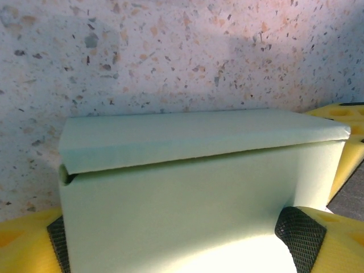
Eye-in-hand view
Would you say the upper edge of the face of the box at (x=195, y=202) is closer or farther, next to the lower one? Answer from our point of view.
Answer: Closer.
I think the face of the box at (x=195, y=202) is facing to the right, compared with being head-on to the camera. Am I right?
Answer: Yes.
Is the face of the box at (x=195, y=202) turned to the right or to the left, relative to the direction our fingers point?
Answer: Right.
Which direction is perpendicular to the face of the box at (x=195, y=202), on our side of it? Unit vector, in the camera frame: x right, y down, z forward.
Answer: (0.34, 0.34, -0.88)
